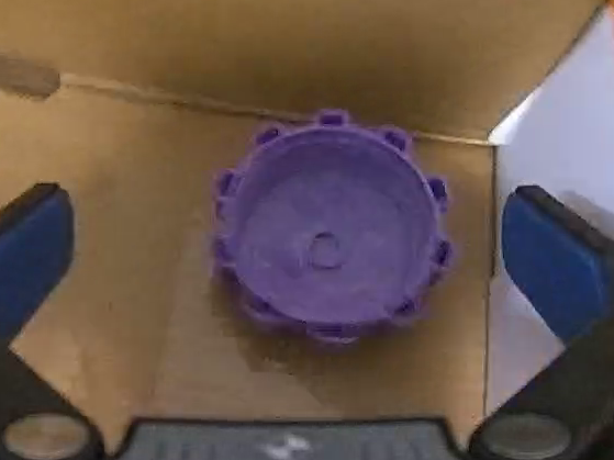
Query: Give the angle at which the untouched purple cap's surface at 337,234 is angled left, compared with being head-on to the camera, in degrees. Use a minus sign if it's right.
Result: -3
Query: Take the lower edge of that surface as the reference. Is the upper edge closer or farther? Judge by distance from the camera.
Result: Farther.
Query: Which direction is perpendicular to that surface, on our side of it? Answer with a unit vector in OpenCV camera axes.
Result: (0.01, -0.41, -0.91)
